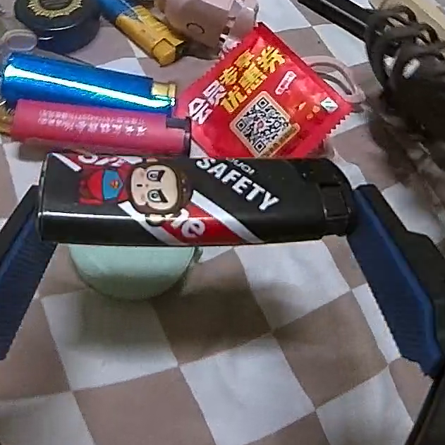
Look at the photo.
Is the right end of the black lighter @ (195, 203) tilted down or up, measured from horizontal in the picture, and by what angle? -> Down by 1°
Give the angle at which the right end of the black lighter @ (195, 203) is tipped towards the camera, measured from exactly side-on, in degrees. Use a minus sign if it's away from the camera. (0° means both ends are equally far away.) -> -10
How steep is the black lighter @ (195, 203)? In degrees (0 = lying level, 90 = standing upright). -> 0°
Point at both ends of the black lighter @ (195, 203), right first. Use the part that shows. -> (352, 199) and (38, 195)
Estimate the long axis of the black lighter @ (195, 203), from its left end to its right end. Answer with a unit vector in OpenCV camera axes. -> x=0.98, y=-0.01, z=0.22
